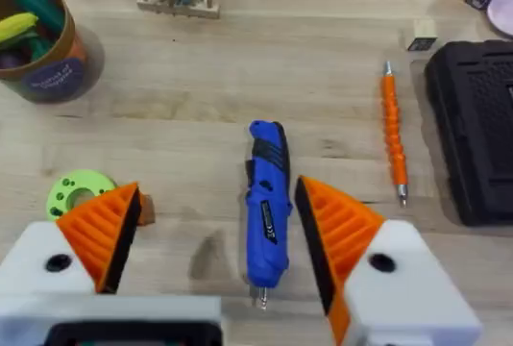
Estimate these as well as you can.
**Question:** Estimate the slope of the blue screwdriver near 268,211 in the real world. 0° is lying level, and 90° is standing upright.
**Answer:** 3°

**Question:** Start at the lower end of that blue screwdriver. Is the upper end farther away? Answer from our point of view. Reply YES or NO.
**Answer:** YES

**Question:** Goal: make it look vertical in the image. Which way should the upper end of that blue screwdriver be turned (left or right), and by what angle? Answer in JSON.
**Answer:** {"turn": "left", "degrees": 1}

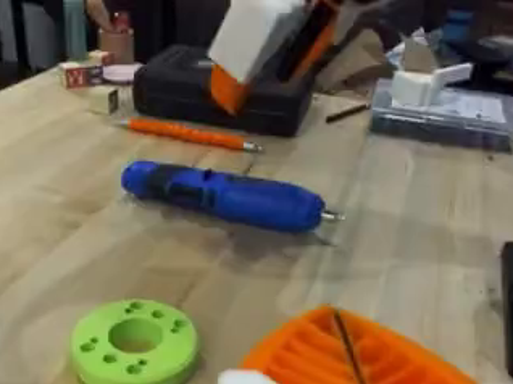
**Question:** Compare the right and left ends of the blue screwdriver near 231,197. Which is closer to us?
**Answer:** right

